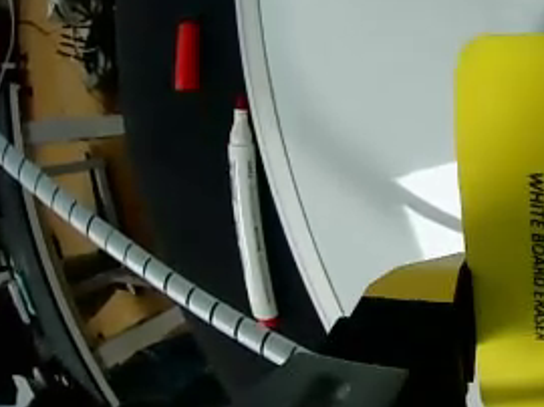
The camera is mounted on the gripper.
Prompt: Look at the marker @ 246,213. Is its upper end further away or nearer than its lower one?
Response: Nearer

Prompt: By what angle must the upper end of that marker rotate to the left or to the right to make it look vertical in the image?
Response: Turn it 7 deg to the right

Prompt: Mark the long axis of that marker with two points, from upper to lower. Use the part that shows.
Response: 240,97 and 269,327

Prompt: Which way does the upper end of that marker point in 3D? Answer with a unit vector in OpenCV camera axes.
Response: x=-0.06, y=-0.96, z=-0.28

